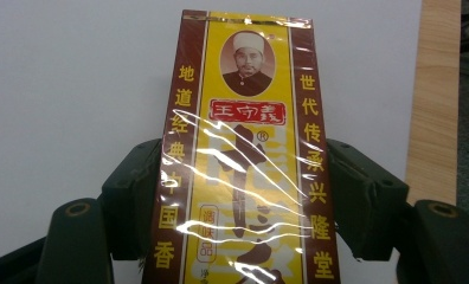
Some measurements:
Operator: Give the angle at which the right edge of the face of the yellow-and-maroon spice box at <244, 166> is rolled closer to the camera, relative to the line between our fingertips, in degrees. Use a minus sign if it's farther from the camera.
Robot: -1
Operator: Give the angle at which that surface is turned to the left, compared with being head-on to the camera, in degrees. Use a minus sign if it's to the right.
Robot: -7
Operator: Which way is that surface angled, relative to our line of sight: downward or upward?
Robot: Up
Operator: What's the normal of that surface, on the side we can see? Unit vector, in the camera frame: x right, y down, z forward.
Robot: [0.08, -0.37, -0.93]
